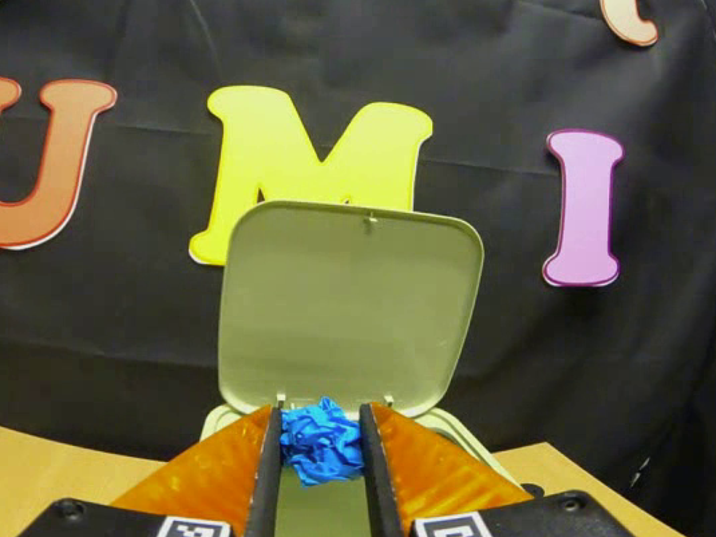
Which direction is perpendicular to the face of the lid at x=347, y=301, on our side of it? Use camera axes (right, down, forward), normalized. x=0.10, y=0.34, z=-0.93
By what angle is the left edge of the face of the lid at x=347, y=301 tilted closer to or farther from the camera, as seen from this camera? 5° closer
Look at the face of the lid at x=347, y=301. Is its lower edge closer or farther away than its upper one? farther away
